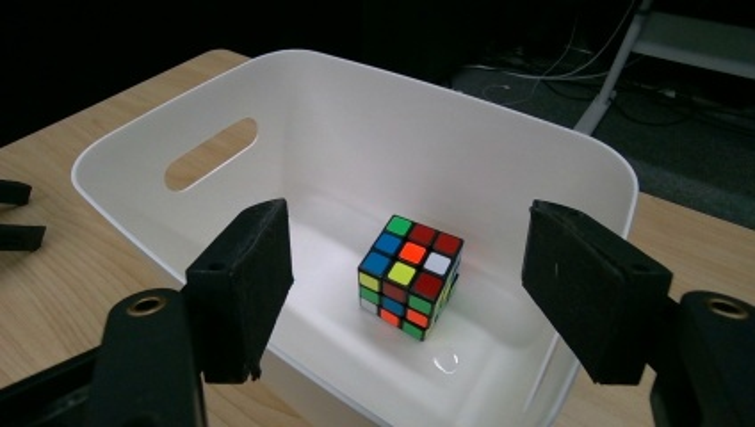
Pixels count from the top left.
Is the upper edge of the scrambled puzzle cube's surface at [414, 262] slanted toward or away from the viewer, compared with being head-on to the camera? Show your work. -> Normal (right, down, forward): x=-0.03, y=-0.66, z=-0.75
Result: Away.
